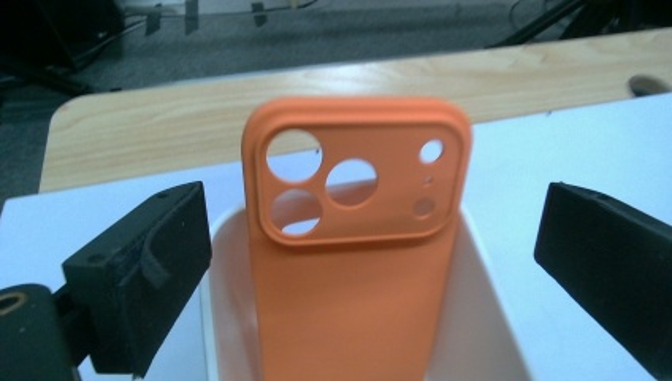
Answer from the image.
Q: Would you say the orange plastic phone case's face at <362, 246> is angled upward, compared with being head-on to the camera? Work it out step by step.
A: Normal (right, down, forward): (0.14, 0.44, -0.89)
Result: nope
